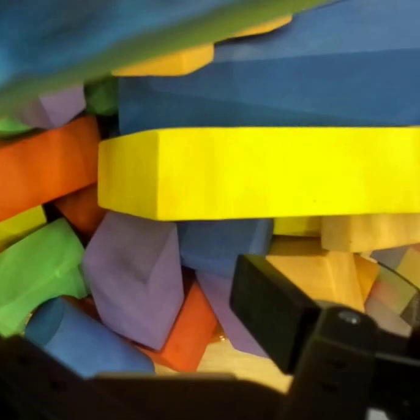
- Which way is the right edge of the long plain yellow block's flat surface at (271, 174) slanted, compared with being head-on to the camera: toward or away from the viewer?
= away
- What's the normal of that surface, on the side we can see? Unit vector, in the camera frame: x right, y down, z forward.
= x=0.46, y=0.15, z=-0.87
